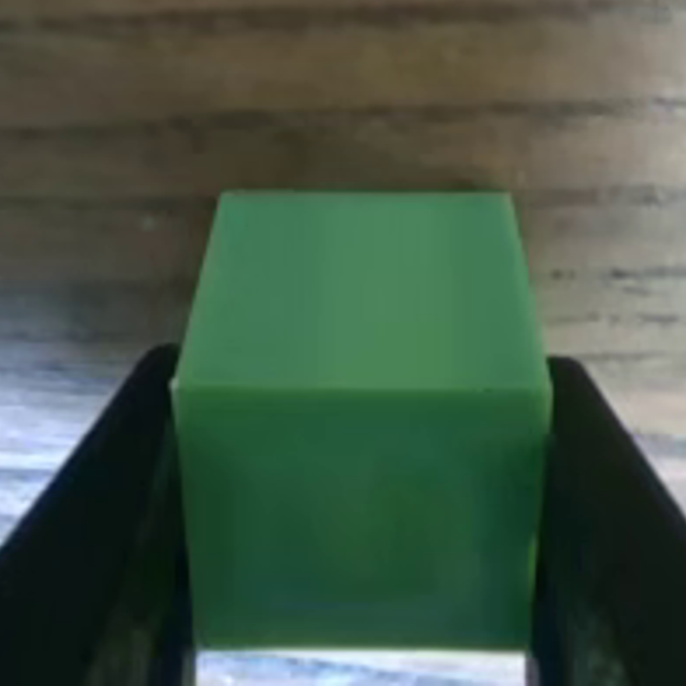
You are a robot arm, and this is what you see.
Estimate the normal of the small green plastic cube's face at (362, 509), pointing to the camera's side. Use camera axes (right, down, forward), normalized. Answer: [-0.03, 0.51, -0.86]
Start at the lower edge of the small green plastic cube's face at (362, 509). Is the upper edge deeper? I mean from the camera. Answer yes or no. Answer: no
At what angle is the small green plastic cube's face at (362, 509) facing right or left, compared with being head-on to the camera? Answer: left by 1°
